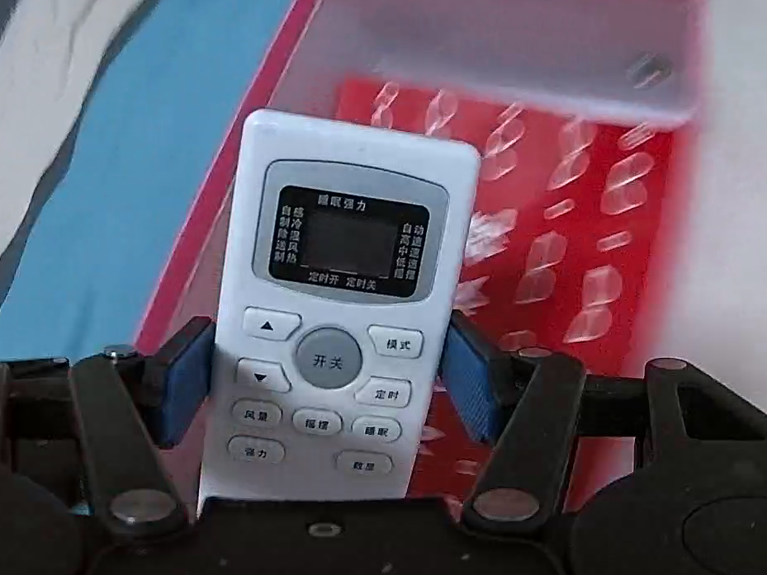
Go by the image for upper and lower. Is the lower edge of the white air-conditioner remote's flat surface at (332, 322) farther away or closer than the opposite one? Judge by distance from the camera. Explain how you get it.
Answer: Normal (right, down, forward): [0.02, 0.22, -0.98]
Result: farther away
